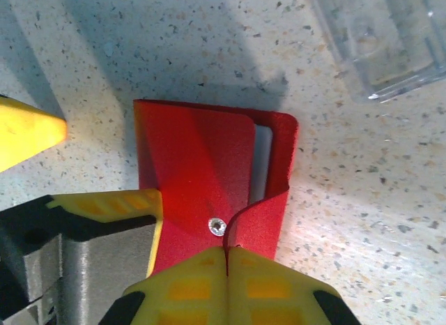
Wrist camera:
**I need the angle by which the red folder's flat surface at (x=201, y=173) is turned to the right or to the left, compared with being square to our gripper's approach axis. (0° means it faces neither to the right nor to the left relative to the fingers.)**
Left by 29°.

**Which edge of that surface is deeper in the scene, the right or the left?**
Left.

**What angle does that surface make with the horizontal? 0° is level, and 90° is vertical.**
2°.

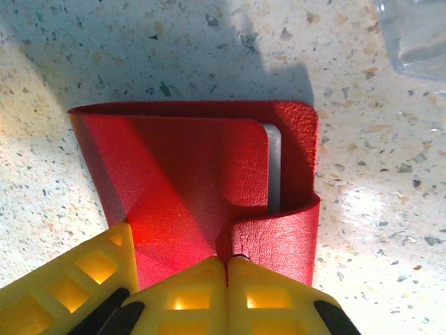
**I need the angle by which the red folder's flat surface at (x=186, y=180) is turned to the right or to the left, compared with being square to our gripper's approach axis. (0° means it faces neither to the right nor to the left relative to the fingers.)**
Left by 16°.

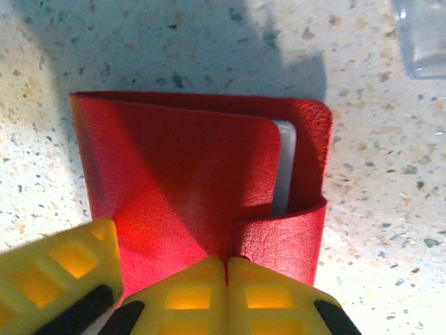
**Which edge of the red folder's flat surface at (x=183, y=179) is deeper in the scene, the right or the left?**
Left.

